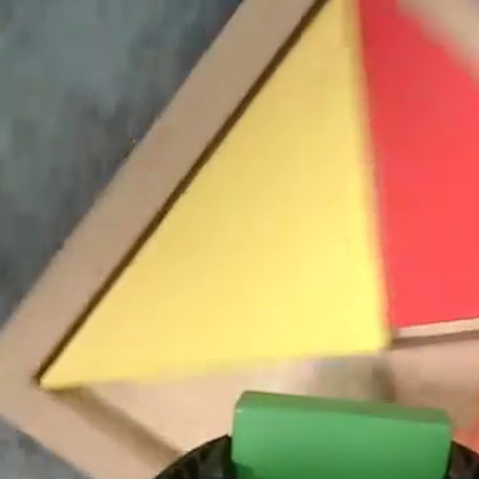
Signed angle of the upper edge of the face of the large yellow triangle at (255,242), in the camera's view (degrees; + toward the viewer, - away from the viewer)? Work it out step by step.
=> Normal (right, down, forward): x=-0.06, y=0.03, z=-1.00
Result: 2
